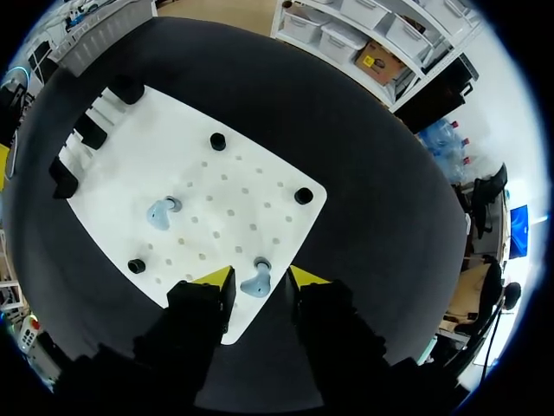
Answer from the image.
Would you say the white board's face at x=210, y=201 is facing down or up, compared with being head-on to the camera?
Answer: Up.
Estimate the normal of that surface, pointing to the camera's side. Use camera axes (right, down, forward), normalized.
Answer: x=0.19, y=-0.13, z=-0.97
